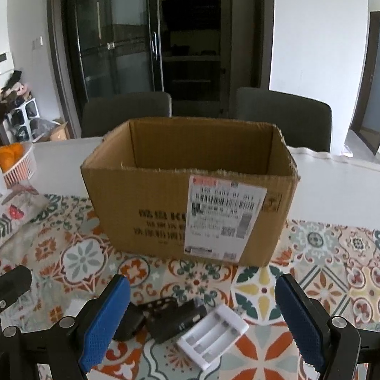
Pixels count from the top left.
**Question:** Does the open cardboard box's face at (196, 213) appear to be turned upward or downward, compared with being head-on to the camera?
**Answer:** downward

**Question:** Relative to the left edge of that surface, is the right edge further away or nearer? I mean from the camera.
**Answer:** nearer

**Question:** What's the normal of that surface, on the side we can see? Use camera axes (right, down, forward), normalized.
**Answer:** [-0.17, 0.62, -0.77]

